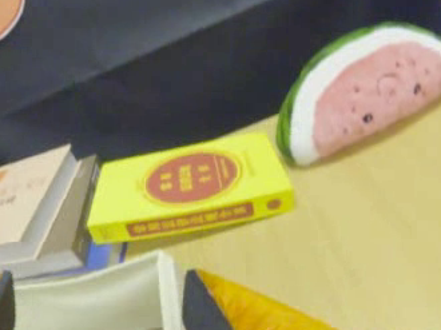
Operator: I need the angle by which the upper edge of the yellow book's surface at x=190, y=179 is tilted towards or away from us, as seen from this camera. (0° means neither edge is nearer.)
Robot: away from us by 51°
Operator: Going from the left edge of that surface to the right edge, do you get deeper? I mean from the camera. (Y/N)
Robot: N
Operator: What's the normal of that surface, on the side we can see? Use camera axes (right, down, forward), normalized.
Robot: x=-0.21, y=-0.78, z=-0.59
